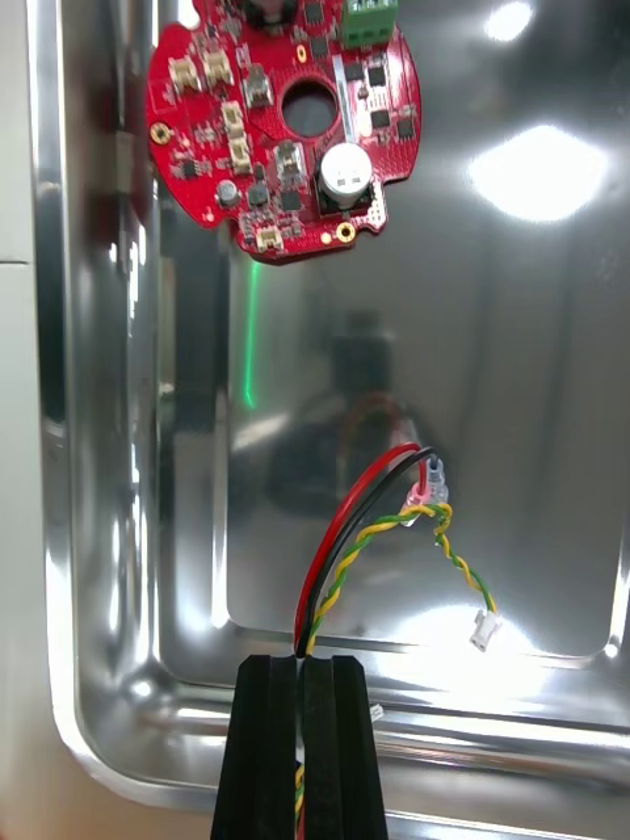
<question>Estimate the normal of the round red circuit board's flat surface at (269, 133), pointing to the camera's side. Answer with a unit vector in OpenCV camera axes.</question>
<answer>x=0.07, y=0.12, z=-0.99</answer>
